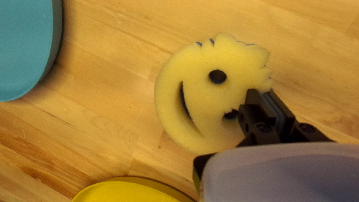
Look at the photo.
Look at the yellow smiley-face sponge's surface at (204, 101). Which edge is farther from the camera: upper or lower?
the lower edge
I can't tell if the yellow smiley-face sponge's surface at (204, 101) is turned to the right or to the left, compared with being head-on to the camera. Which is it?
left
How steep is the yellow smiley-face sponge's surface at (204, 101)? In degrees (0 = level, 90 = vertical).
1°
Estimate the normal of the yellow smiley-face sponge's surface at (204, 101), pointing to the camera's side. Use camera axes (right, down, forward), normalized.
[-0.27, 0.34, -0.90]
